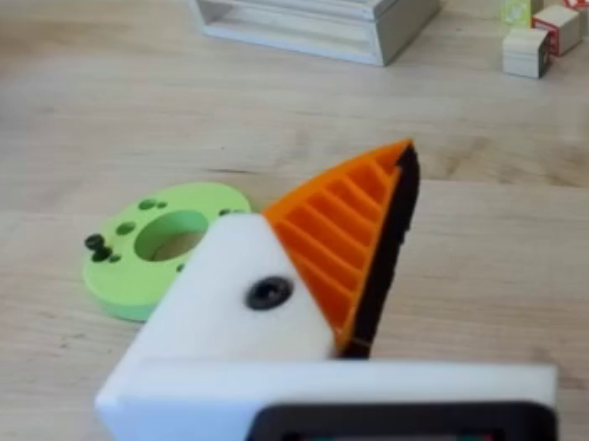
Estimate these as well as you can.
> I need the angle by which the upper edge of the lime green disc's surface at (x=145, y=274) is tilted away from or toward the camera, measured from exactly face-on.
away from the camera by 42°
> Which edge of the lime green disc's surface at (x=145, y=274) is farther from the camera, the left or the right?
the left edge
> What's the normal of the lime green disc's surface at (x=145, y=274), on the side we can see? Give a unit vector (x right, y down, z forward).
(-0.26, -0.66, -0.70)
